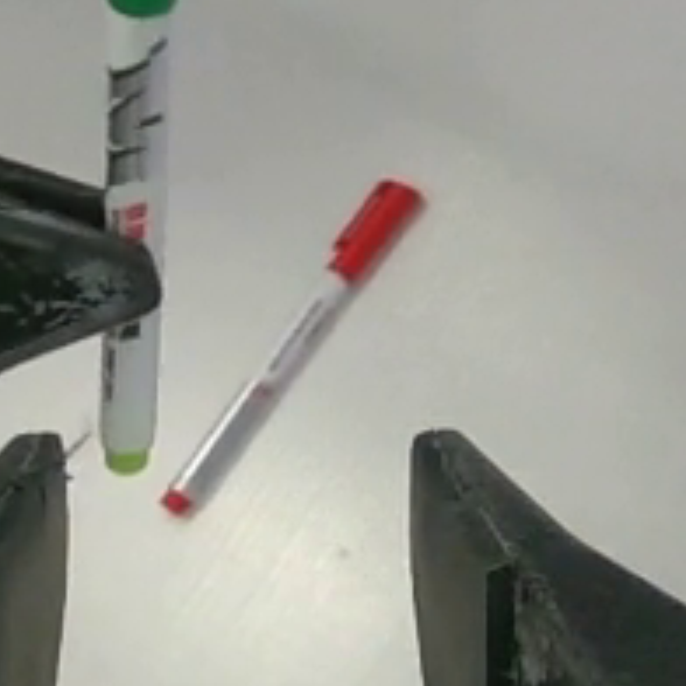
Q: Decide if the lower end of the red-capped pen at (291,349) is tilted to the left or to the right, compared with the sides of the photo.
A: left
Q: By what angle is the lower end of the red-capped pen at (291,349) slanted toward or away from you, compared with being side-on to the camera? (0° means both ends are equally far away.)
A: toward by 3°
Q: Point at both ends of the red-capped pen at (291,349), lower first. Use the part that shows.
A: (174,515) and (408,184)
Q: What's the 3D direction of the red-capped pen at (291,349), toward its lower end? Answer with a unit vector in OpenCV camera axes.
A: x=-0.57, y=0.82, z=-0.08
